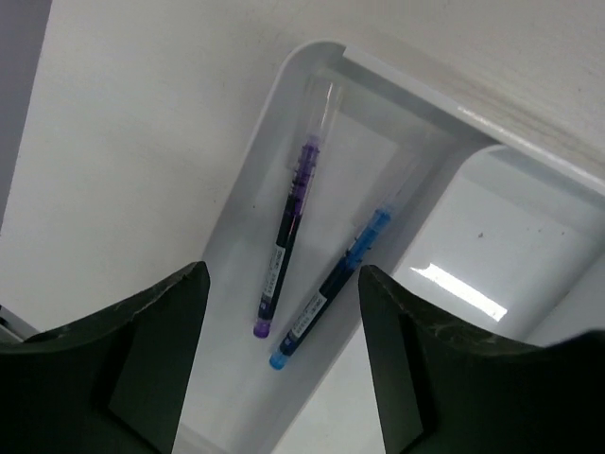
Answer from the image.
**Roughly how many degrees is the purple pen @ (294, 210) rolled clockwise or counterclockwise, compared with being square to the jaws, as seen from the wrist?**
18 degrees clockwise

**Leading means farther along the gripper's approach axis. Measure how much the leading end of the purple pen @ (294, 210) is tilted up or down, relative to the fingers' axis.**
55 degrees up

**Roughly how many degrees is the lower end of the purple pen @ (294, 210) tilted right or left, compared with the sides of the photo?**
15 degrees left

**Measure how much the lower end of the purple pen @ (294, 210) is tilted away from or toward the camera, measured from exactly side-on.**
14 degrees away from the camera

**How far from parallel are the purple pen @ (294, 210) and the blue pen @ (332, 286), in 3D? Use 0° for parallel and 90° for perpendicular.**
17 degrees

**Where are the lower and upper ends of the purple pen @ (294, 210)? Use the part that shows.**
(259, 337) and (330, 79)

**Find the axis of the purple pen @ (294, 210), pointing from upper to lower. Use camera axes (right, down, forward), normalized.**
(-0.26, 0.93, 0.25)

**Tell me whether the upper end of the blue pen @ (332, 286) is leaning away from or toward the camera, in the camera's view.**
Toward the camera

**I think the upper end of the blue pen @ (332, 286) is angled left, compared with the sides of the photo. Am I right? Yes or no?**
No

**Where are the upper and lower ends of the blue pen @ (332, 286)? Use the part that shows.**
(389, 208) and (272, 367)

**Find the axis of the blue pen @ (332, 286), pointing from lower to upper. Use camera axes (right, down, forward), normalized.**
(0.51, -0.79, -0.34)

